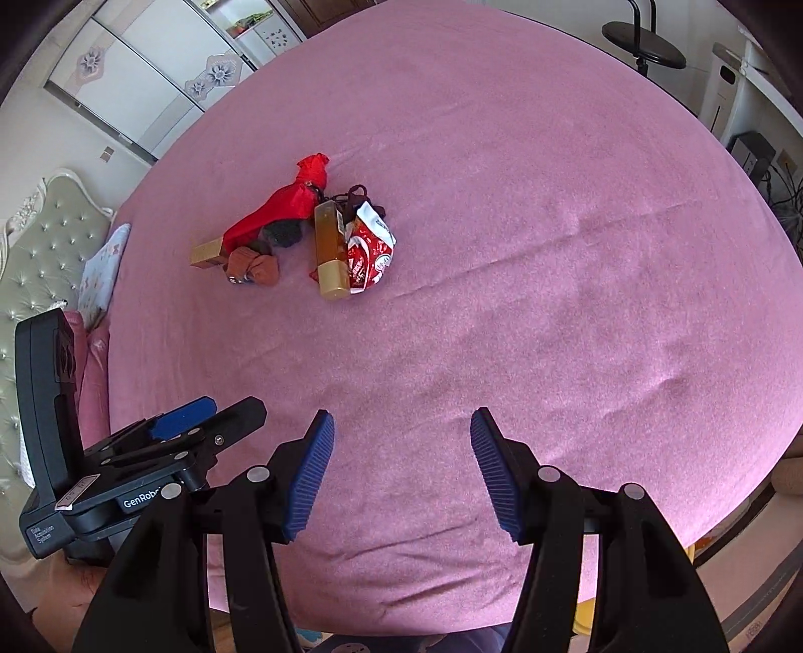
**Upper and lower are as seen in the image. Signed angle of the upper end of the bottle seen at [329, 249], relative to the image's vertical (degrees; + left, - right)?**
6

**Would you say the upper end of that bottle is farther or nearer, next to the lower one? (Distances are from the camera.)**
Farther.

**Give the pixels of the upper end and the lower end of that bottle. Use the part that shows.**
[325, 200] and [335, 299]

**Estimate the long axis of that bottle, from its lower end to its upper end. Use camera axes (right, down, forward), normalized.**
(-0.18, -0.96, 0.23)

